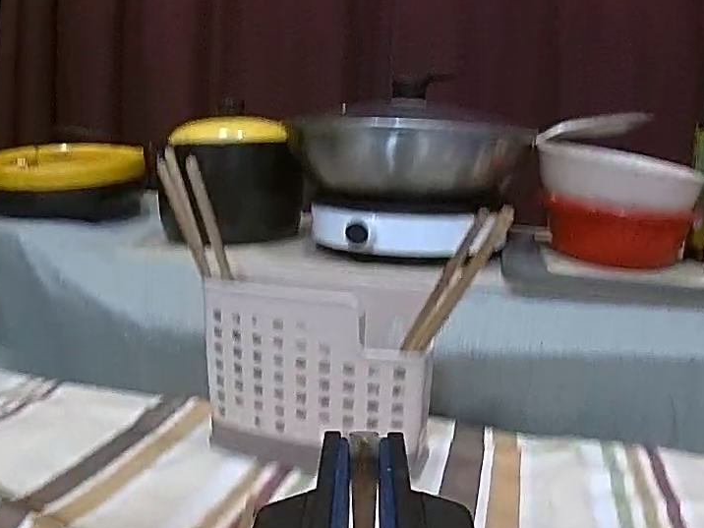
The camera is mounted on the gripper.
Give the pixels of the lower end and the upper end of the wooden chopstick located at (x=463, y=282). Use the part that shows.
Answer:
(x=413, y=354) and (x=513, y=208)
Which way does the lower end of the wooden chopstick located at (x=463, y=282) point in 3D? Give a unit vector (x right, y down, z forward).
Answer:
(-0.31, 0.66, 0.69)
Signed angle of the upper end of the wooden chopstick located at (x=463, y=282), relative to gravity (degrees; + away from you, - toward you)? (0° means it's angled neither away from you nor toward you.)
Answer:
-32
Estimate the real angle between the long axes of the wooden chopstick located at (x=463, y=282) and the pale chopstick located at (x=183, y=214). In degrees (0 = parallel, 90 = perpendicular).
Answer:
48 deg
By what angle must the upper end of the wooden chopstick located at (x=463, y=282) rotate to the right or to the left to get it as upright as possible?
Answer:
Turn it to the left by 27 deg
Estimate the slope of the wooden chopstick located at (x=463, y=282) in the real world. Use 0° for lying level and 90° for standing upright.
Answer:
51 deg
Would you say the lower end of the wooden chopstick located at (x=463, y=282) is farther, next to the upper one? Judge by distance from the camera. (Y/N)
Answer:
Y
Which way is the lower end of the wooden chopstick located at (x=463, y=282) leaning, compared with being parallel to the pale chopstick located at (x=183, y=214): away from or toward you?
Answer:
Away from me
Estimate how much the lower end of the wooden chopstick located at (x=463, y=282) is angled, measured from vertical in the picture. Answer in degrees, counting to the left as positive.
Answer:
34
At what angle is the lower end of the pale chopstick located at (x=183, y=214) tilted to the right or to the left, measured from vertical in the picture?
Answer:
To the right by 20 deg
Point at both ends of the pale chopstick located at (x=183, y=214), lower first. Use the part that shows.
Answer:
(x=207, y=278) and (x=161, y=149)
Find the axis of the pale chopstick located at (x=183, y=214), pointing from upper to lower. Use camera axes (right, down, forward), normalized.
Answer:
(0.30, 0.93, 0.23)
